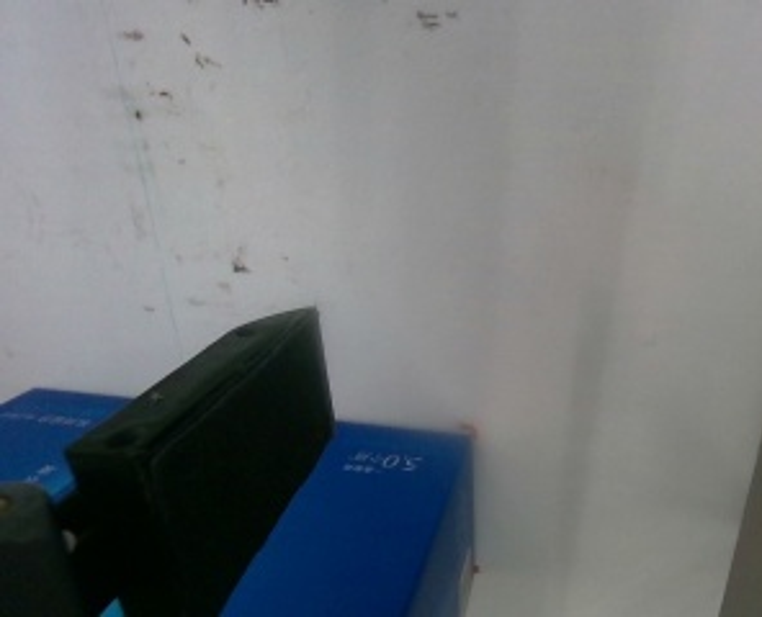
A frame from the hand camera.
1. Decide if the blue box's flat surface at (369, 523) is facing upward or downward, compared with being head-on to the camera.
Upward
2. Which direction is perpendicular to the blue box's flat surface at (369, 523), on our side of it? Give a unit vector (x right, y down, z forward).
(-0.07, -0.91, -0.40)
